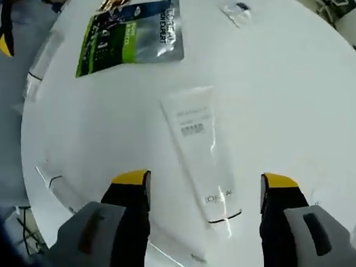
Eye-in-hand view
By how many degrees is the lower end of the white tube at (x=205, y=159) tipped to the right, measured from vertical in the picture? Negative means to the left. 19
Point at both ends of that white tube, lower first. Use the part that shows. (x=229, y=225) and (x=182, y=90)
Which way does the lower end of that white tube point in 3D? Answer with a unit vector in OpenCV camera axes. x=0.31, y=0.95, z=0.03
